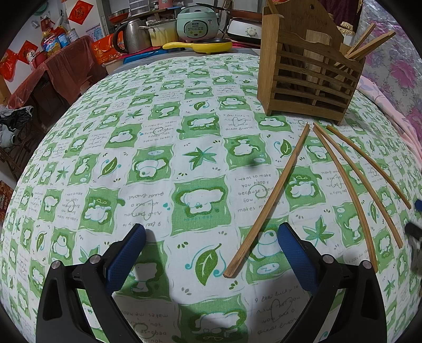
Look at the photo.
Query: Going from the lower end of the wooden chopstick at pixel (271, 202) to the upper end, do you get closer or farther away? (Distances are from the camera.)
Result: Farther away
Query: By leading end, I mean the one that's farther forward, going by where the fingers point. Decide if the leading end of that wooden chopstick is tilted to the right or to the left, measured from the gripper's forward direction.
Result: Right
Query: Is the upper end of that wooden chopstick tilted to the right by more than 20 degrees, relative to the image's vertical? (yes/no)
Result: Yes
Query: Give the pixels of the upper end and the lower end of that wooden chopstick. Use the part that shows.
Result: (307, 123) and (223, 276)
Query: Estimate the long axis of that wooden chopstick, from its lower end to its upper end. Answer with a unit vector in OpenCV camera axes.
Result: x=0.59, y=-0.64, z=0.49
